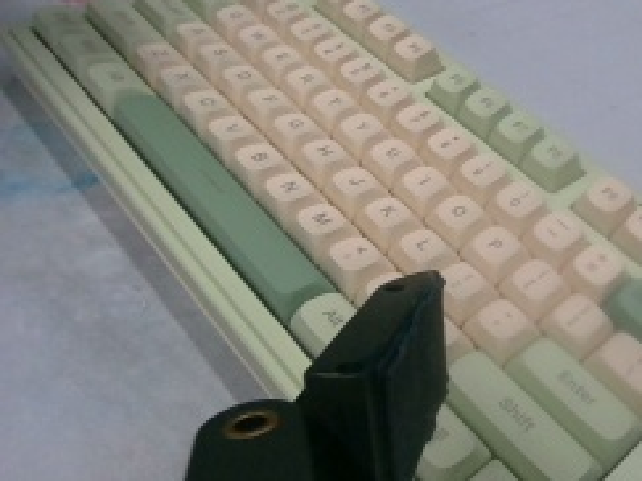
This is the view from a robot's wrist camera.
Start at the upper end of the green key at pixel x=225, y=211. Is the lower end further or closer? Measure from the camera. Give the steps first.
Ends: lower x=309, y=306; upper x=125, y=98
Axis, upper to lower (right, down, forward): x=0.51, y=0.57, z=-0.64
Result: closer
